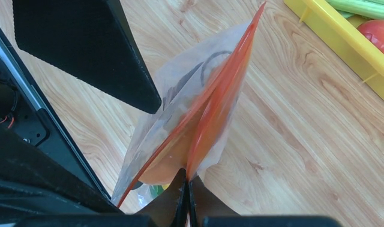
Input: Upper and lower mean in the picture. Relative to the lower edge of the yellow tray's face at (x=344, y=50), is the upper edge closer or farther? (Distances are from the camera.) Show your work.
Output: Normal (right, down, forward): x=-0.76, y=0.65, z=0.10
Result: Closer
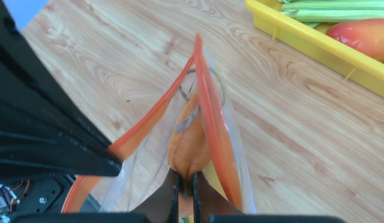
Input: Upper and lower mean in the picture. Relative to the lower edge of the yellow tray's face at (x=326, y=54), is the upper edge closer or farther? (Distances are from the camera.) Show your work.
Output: Normal (right, down, forward): x=-0.60, y=0.80, z=0.00
Result: Closer
